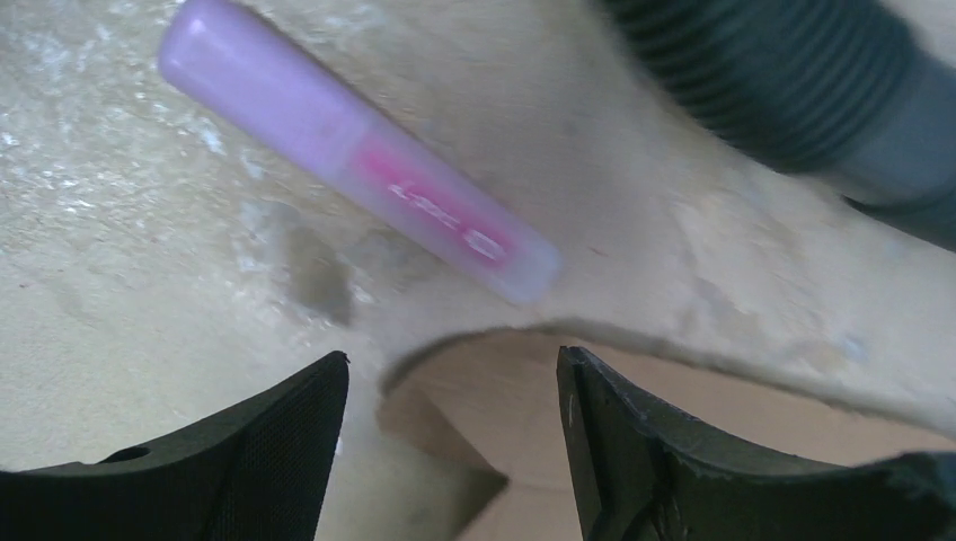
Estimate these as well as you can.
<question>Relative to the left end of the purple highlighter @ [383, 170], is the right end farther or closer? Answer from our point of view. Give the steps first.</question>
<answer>Ends: right [546, 290]; left [174, 17]
Axis, left to right (right, down, forward): (0.74, 0.51, 0.43)
Result: Farther</answer>
